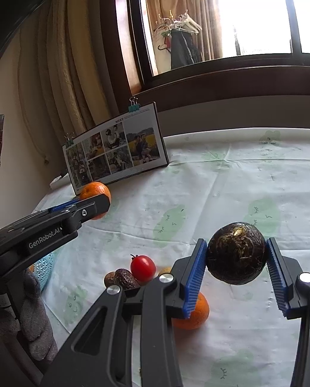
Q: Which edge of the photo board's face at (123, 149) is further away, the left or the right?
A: the left edge
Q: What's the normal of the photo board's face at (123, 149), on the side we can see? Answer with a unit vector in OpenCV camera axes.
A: x=-0.26, y=0.33, z=-0.91
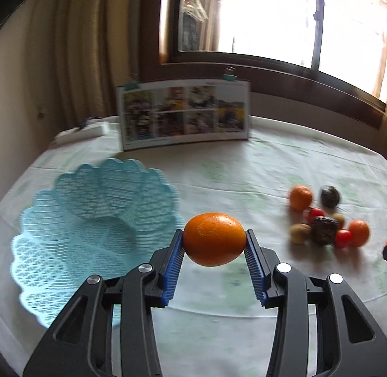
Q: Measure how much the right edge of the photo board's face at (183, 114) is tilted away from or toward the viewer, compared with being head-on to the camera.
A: away from the viewer by 5°
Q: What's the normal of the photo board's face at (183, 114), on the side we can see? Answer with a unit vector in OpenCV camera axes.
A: x=0.14, y=0.38, z=-0.91
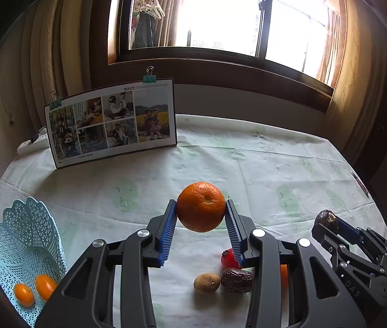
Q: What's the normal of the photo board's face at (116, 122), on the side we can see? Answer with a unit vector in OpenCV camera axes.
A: x=0.34, y=0.36, z=-0.87
